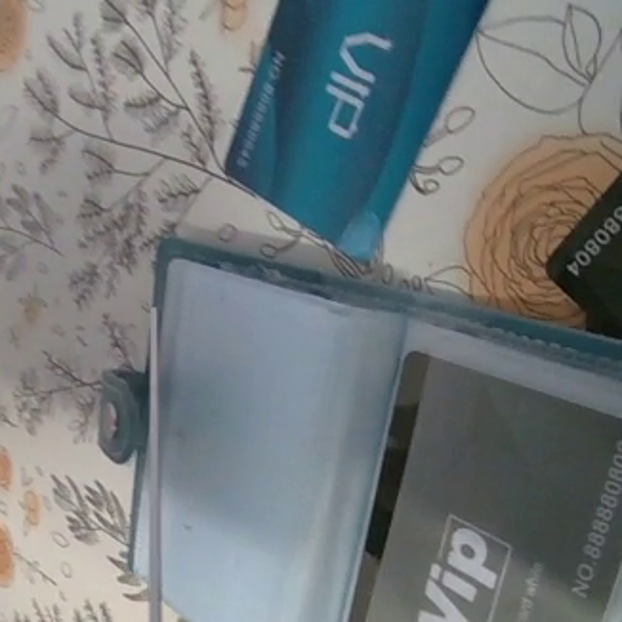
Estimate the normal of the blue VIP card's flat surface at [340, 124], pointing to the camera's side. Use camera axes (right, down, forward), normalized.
[-0.66, 0.00, -0.75]
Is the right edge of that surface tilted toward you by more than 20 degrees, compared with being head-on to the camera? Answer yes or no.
yes
